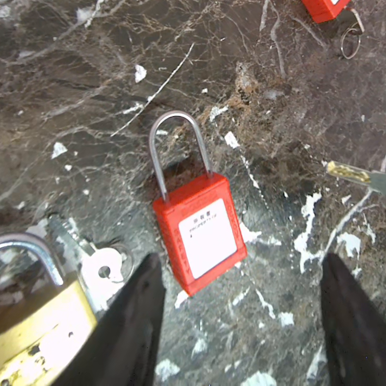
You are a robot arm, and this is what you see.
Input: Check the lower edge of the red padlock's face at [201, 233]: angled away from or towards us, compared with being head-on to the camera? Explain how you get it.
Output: Normal (right, down, forward): [0.40, 0.22, -0.89]
Result: Away
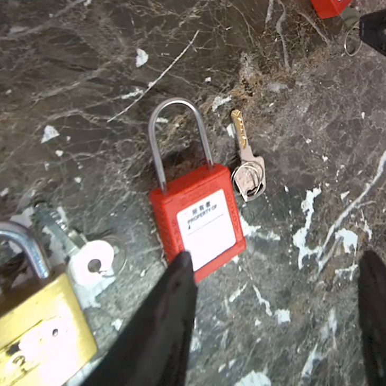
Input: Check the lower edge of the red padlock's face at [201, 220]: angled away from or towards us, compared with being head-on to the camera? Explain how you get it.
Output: Normal (right, down, forward): [0.43, 0.22, -0.88]
Result: Away
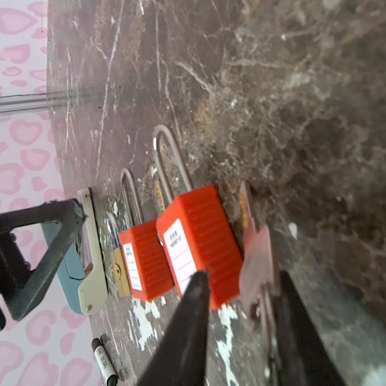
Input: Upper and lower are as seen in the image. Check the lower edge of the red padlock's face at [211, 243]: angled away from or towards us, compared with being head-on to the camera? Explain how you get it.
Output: Normal (right, down, forward): [0.28, -0.34, -0.90]
Result: Towards
